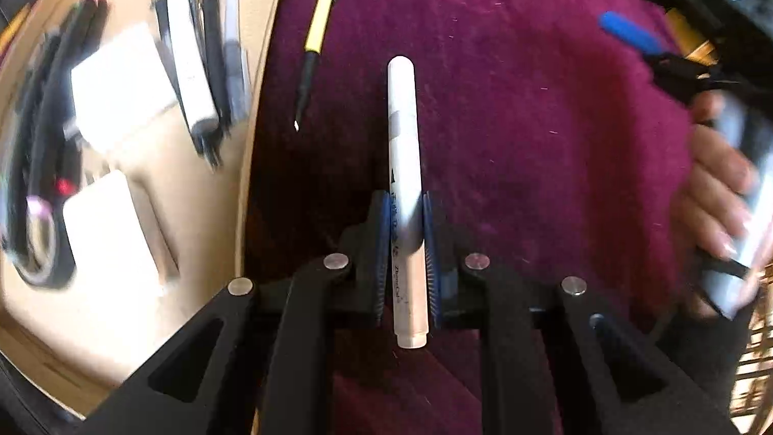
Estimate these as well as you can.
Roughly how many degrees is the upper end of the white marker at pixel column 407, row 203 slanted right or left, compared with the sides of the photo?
2° left
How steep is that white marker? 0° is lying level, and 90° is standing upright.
3°
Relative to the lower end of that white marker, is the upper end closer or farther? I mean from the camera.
farther
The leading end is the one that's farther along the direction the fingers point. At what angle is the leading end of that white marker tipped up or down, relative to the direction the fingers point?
45° up
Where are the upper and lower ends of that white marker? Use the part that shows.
column 401, row 56 and column 412, row 348
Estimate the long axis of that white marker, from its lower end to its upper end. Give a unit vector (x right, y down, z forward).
(-0.01, -0.98, 0.20)
